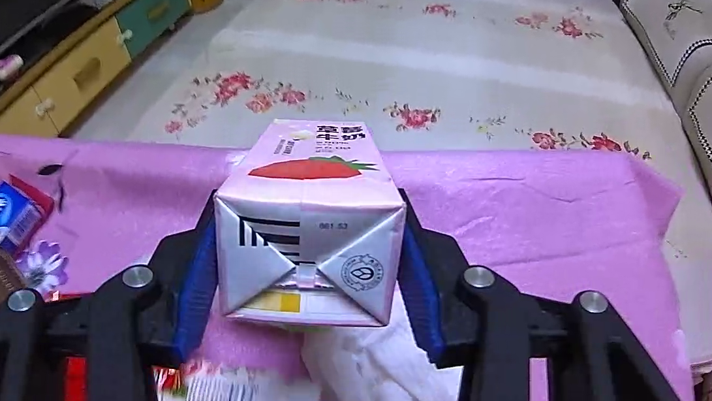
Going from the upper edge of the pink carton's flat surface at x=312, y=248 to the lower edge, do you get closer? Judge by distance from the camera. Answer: No.
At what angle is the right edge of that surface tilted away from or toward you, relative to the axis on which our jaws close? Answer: 5° toward me.
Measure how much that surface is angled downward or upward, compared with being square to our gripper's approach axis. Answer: 20° upward.
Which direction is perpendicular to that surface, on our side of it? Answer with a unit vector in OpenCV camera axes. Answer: x=0.04, y=0.15, z=-0.99
